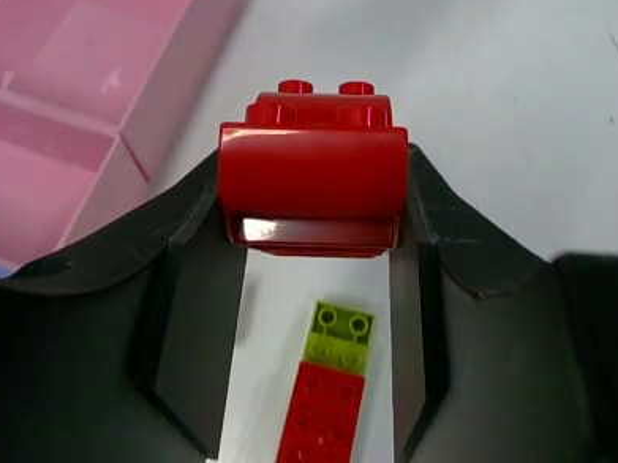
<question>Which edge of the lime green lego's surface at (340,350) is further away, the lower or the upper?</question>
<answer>upper</answer>
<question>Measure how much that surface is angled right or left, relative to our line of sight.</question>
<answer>right by 2°</answer>
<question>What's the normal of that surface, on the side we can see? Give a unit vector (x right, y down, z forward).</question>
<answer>[0.00, -0.45, -0.89]</answer>
